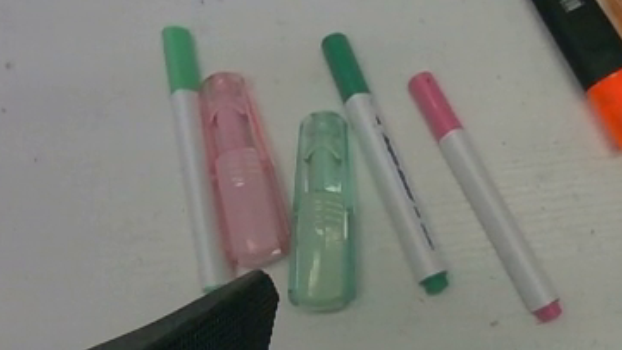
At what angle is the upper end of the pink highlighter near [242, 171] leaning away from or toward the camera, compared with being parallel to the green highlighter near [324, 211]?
4° away from the camera
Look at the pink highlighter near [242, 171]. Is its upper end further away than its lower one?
Yes
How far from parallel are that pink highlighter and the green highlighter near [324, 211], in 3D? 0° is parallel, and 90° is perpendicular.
13°
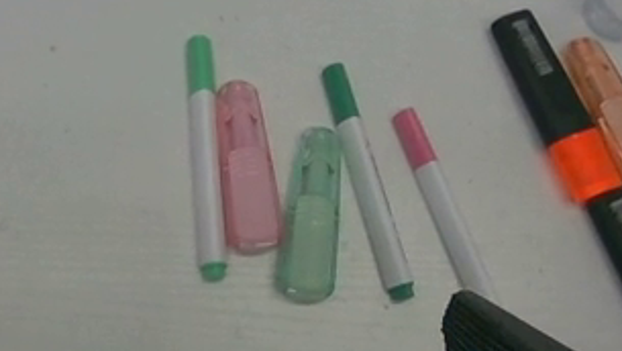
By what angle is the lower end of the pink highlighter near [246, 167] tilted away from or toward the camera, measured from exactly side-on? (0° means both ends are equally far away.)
21° toward the camera
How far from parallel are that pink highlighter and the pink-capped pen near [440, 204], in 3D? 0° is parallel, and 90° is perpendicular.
14°
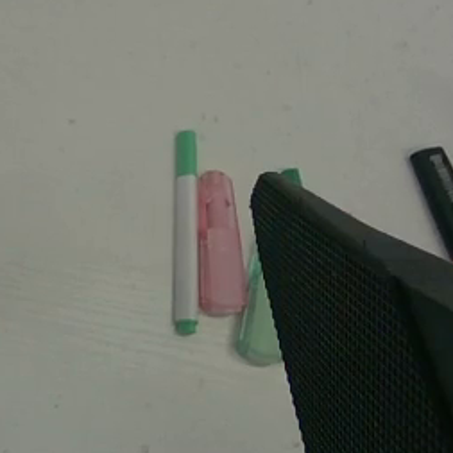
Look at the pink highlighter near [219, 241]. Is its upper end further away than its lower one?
Yes
